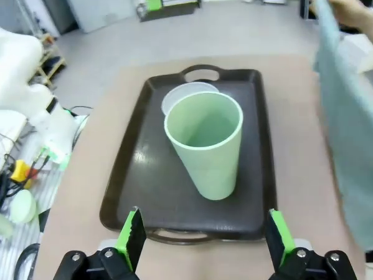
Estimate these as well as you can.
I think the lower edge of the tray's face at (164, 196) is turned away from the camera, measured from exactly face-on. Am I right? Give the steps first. Normal (right, down, forward): x=-0.21, y=-0.61, z=-0.76
Result: nope
